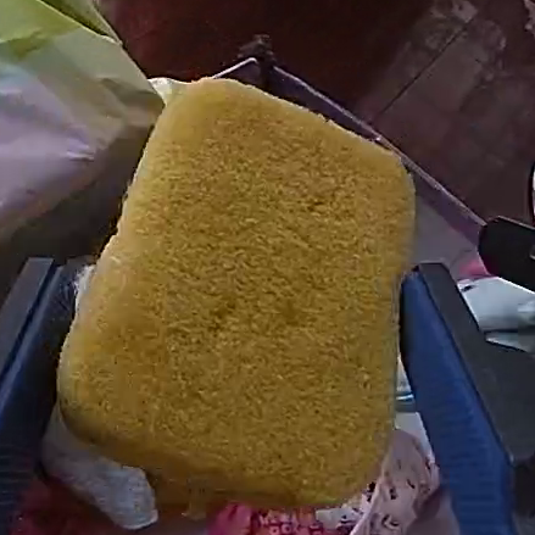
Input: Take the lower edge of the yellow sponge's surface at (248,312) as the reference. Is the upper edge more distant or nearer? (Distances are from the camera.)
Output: more distant
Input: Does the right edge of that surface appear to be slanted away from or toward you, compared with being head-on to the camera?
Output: away
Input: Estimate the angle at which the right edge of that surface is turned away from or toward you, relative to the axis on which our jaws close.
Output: 17 degrees away
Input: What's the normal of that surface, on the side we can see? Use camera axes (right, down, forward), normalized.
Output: [0.36, -0.29, -0.89]
